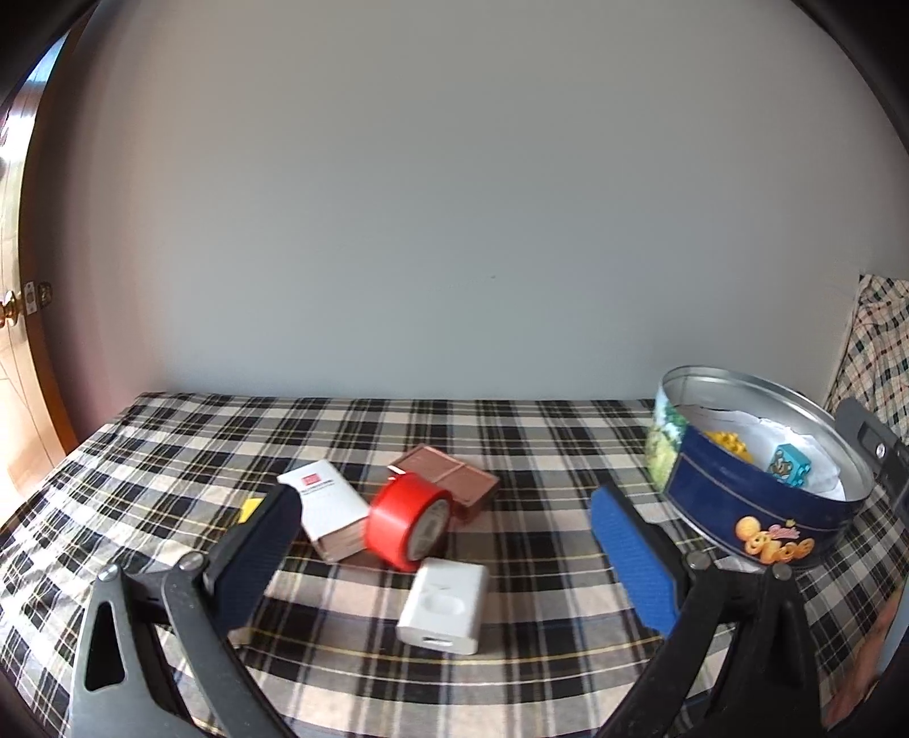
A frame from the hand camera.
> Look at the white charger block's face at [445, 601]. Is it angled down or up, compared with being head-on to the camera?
up
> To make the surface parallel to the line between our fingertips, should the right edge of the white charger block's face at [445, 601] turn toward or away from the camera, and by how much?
0°
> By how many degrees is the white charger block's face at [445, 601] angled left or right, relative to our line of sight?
0°
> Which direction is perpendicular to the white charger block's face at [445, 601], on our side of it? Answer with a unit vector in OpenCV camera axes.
[0.02, -0.93, -0.36]
